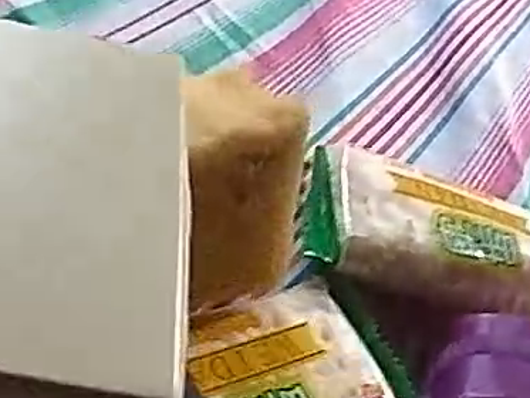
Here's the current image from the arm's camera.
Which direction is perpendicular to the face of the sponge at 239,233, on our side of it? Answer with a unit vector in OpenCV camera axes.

[0.61, 0.43, -0.66]

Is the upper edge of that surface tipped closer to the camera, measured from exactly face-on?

yes

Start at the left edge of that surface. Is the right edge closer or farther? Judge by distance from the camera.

farther

